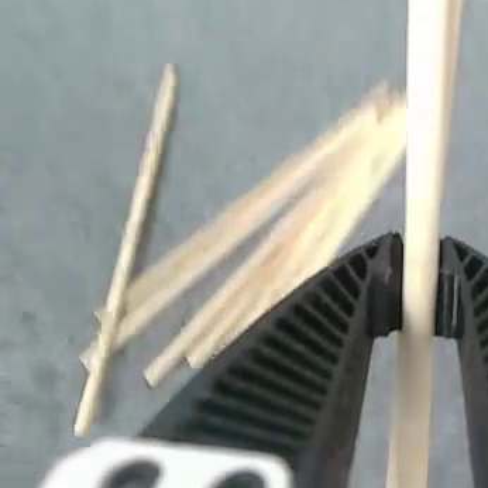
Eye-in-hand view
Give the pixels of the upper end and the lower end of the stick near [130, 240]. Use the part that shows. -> [174, 66] and [82, 435]
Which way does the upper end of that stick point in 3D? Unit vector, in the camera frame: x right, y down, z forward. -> [0.14, -0.96, 0.24]
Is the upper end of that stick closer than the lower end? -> nope
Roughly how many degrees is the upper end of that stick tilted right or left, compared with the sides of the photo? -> right by 14 deg
